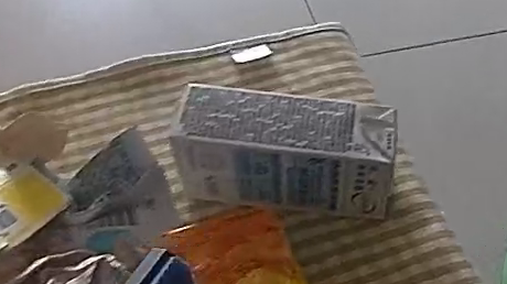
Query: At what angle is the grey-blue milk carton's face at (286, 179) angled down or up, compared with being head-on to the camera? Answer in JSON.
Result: {"direction": "down", "degrees": 52}
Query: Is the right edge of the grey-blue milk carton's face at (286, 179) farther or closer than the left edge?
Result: Closer
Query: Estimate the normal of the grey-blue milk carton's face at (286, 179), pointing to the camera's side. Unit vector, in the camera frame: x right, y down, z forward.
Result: [-0.16, 0.74, -0.65]
